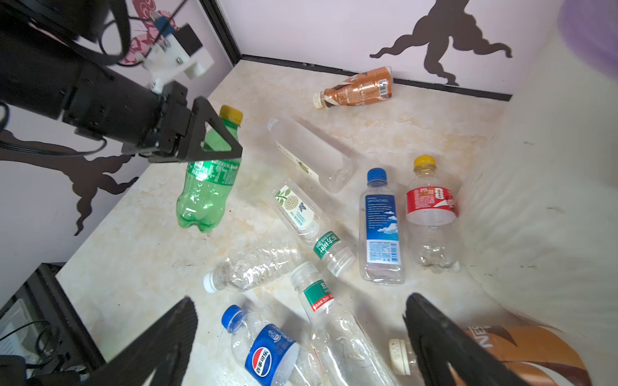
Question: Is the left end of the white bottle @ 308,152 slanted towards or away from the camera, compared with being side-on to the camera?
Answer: away from the camera

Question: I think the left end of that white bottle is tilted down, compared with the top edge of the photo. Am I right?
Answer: no

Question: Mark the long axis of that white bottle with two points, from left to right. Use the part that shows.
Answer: 270,120 and 346,182

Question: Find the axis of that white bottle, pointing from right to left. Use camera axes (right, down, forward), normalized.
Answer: (-0.68, -0.59, 0.44)

